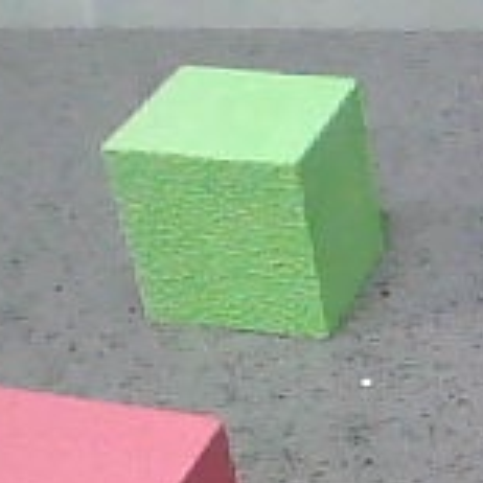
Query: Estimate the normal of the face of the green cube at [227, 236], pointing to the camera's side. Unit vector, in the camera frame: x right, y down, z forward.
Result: x=-0.35, y=0.50, z=-0.79
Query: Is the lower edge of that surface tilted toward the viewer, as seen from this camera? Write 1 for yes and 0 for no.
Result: 0
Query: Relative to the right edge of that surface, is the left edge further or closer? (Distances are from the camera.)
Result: further
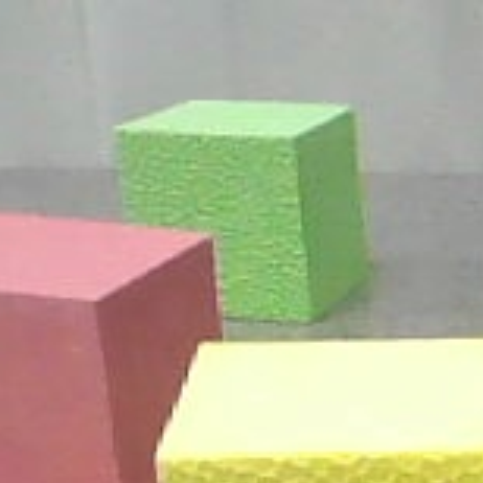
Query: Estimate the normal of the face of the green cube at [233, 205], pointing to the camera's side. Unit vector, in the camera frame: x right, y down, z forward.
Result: x=-0.36, y=0.23, z=-0.90
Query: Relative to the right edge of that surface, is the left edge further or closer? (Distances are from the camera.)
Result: further
